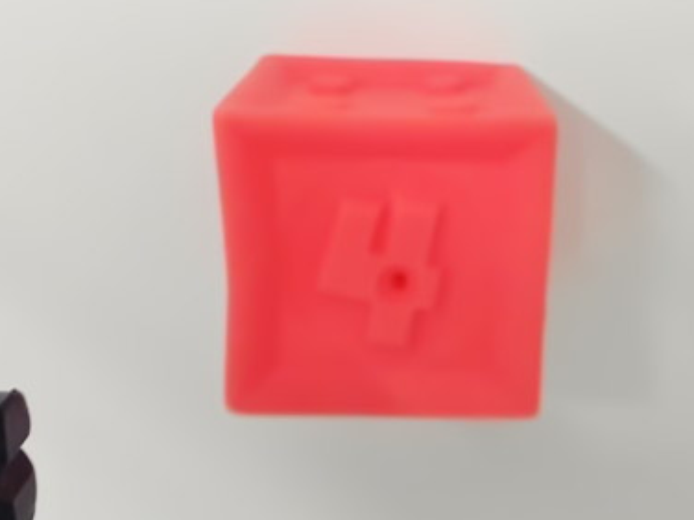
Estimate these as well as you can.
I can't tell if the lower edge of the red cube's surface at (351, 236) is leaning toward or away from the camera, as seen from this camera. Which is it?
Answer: Away.
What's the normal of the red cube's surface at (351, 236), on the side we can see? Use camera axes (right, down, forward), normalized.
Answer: x=-0.01, y=0.32, z=-0.95
